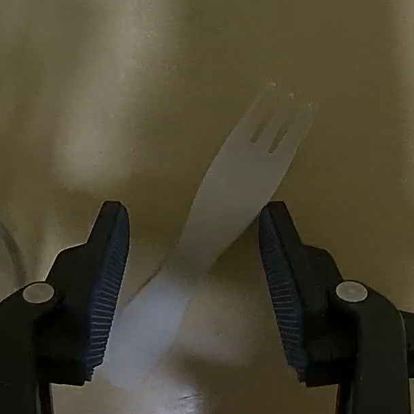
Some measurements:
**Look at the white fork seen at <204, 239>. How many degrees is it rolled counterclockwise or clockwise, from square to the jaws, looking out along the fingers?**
33 degrees CW

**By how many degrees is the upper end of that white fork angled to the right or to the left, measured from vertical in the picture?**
31 degrees right

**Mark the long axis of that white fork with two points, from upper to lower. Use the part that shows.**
<289, 90> and <111, 382>

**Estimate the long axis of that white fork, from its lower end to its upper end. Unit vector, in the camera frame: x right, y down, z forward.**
x=0.51, y=-0.86, z=-0.02

